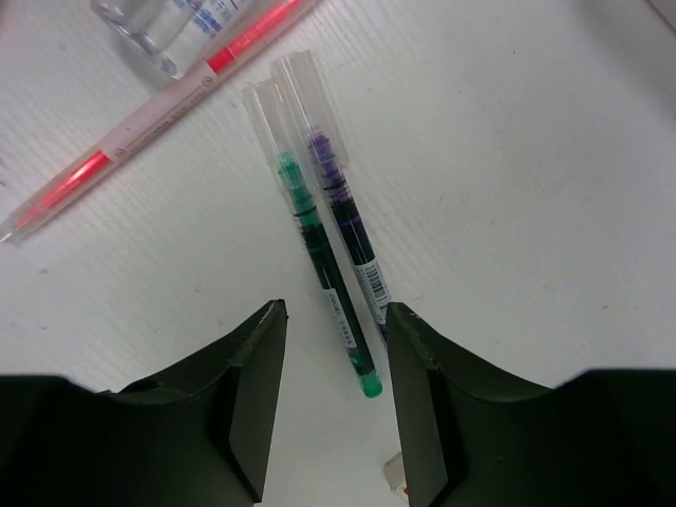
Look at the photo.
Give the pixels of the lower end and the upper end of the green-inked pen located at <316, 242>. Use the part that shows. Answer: <377, 396> and <254, 85>
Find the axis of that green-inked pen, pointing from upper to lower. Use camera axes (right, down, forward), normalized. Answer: x=0.34, y=0.89, z=0.29
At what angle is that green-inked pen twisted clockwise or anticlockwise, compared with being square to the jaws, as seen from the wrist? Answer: 22° anticlockwise
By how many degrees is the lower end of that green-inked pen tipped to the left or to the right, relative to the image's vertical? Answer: 22° right
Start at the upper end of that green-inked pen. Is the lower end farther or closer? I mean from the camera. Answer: farther
